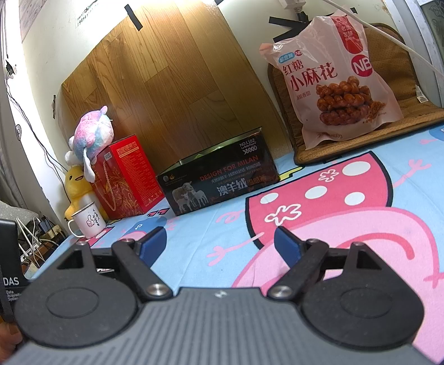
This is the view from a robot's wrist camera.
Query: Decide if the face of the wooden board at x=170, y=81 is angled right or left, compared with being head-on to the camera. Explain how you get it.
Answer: Normal (right, down, forward): x=-0.31, y=0.43, z=-0.85
Result: Left
